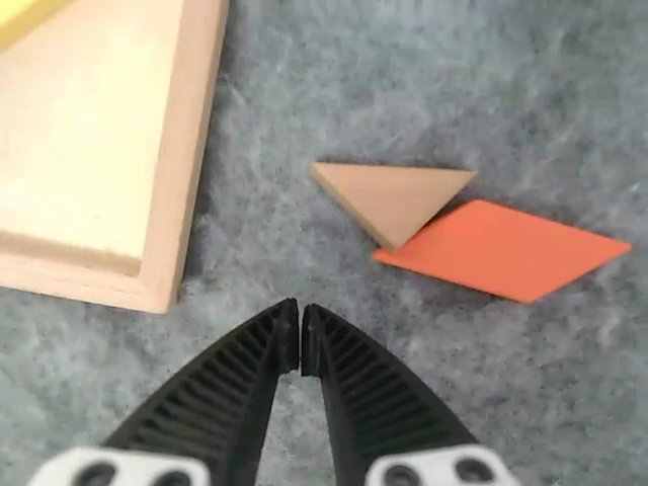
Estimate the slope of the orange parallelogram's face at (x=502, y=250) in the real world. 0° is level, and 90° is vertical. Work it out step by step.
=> Normal (right, down, forward): x=0.03, y=0.16, z=-0.99
Up: x=0.04, y=0.15, z=-0.99
Result: 1 deg
